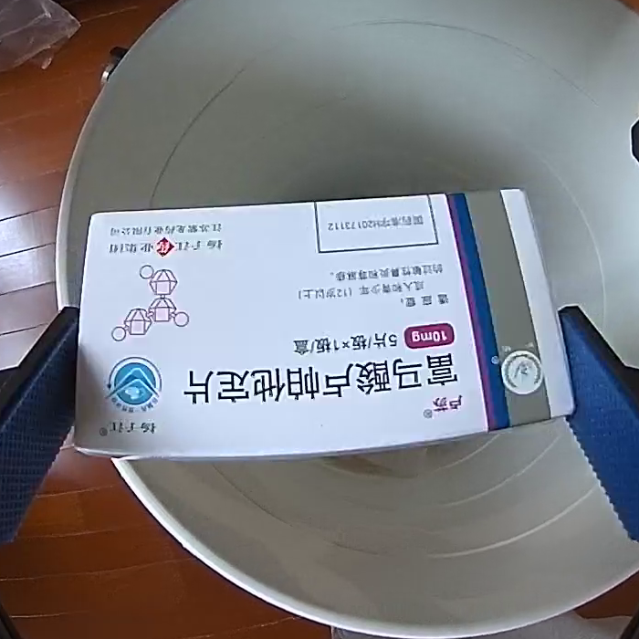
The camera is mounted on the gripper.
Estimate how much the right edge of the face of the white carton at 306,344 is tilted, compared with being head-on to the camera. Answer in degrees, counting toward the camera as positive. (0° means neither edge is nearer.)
0
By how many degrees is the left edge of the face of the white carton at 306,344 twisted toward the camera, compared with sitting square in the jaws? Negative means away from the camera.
0
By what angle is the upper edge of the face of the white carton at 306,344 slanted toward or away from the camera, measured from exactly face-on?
Away from the camera by 13 degrees.
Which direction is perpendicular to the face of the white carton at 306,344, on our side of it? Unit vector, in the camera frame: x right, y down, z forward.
(0.02, -0.27, -0.96)
